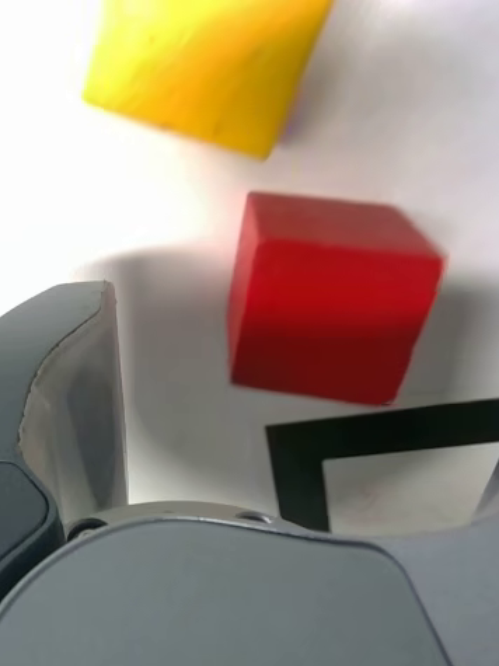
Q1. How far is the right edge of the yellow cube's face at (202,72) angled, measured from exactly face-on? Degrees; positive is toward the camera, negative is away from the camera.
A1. 0

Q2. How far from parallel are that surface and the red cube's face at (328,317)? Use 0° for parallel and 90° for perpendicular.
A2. 4°

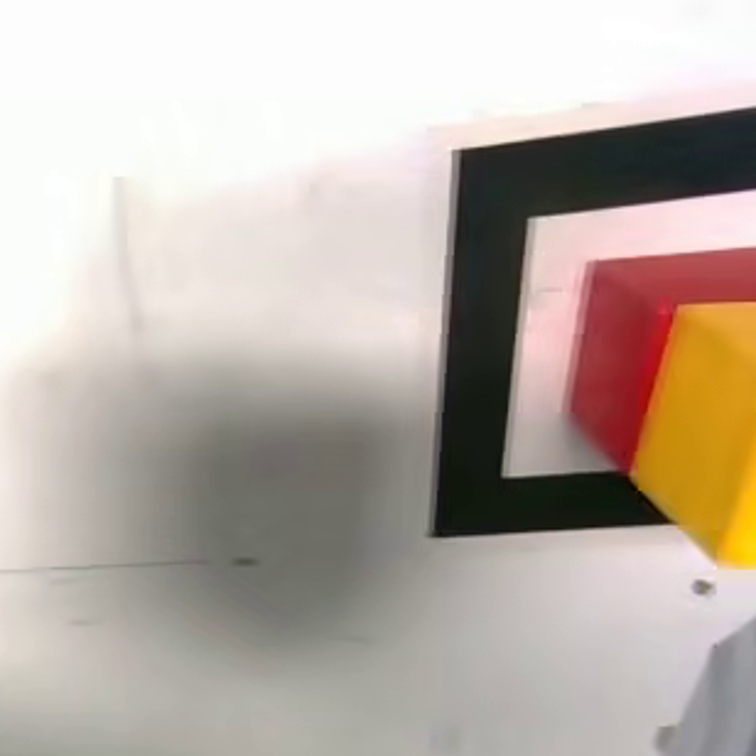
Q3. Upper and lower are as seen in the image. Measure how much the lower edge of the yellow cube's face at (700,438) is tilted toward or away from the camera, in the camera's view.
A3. 3° away from the camera

